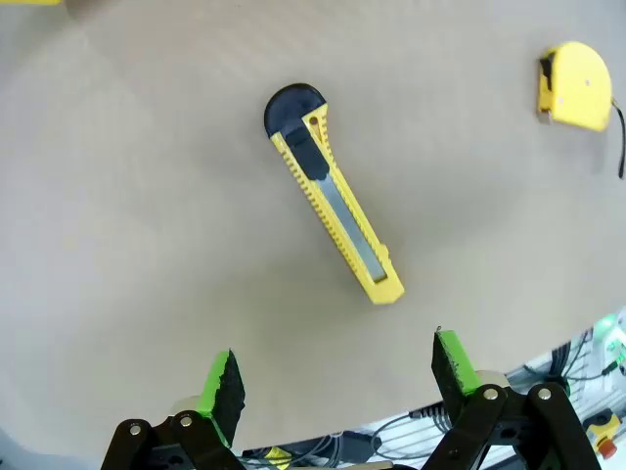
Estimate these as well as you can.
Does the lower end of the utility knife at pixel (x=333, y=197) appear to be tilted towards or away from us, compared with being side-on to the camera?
away from us

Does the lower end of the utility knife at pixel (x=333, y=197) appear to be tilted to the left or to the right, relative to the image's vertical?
to the right

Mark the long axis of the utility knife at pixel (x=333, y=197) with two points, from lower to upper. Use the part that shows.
(x=388, y=304) and (x=275, y=91)

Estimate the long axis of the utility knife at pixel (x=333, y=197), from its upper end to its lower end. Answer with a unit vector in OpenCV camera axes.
[0.47, 0.83, 0.31]

